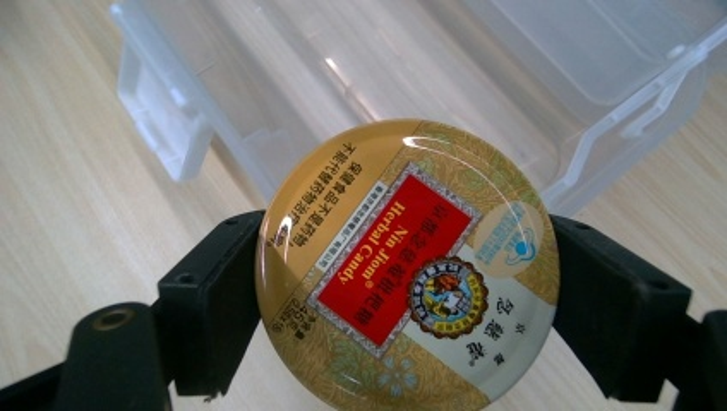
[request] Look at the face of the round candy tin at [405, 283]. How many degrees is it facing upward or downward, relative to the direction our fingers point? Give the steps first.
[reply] Normal (right, down, forward): (0.00, -0.13, -0.99)
Fingers: (-0.01, -0.31, 0.95)
Result: 25 degrees up
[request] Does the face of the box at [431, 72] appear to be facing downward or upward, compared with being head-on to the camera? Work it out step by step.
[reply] Normal (right, down, forward): (0.03, -0.25, -0.97)
Result: Up
